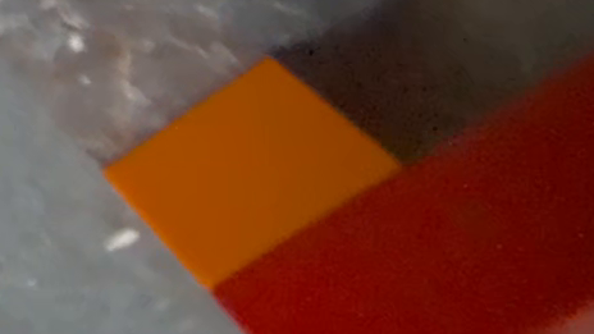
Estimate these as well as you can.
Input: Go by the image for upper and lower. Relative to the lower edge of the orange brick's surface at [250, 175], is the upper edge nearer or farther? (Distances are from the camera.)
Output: farther
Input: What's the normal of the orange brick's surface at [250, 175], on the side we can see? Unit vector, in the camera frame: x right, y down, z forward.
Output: [-0.19, -0.30, -0.93]
